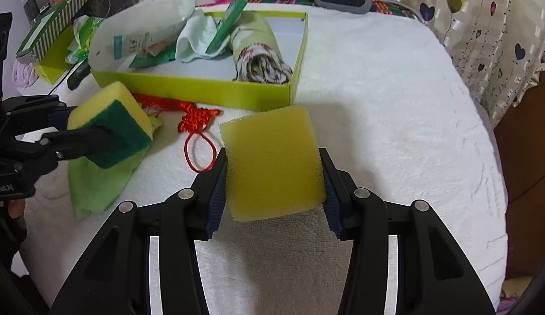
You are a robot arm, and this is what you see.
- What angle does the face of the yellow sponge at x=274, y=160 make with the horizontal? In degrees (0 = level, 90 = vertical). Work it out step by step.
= Normal (right, down, forward): (-0.12, -0.33, -0.94)
Up: (-0.07, -0.45, -0.89)
Result: 8 degrees
